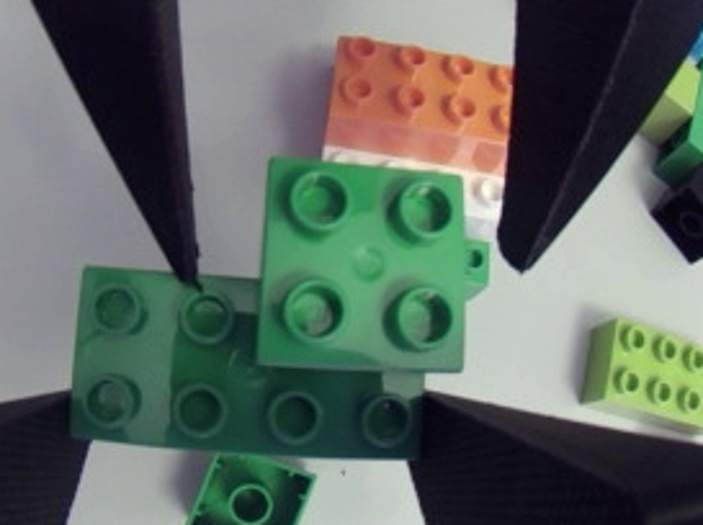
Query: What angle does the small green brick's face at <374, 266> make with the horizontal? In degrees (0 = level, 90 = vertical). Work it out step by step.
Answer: Normal (right, down, forward): x=0.15, y=-0.22, z=-0.96
Up: x=0.13, y=-0.31, z=-0.94
Result: 6 deg
